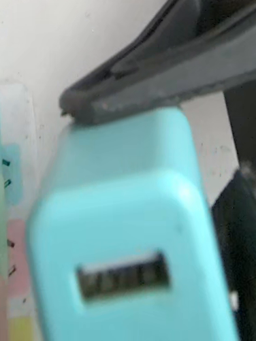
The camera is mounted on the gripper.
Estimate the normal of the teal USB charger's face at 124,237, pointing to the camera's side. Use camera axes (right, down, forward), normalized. (-0.01, 0.41, -0.91)
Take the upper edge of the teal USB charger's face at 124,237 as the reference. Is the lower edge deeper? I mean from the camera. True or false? True
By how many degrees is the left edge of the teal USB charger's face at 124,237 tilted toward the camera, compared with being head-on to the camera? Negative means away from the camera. -1
